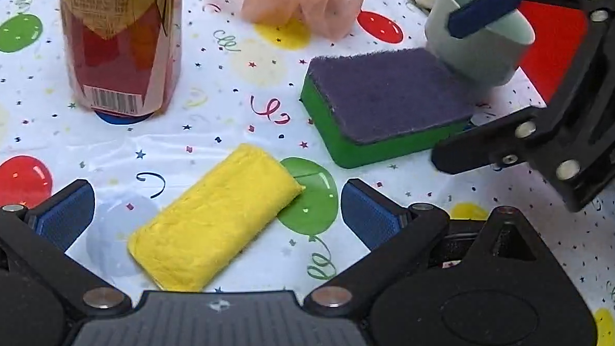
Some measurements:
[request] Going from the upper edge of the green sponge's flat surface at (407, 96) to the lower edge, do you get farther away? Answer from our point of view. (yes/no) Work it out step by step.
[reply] Normal (right, down, forward): [0.30, -0.44, -0.85]
Result: No.
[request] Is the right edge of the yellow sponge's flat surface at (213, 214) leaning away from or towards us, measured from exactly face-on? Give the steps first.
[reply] Normal (right, down, forward): [0.35, -0.48, -0.80]
Result: Away.
